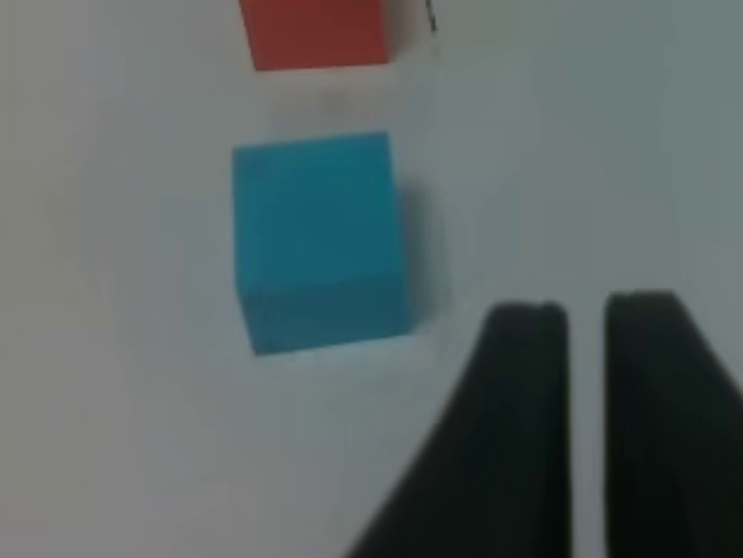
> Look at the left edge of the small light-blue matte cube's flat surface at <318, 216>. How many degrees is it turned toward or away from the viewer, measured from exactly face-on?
6 deg away from the viewer
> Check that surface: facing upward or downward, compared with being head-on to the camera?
Upward
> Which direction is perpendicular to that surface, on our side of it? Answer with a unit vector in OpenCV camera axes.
(-0.06, -0.43, -0.90)
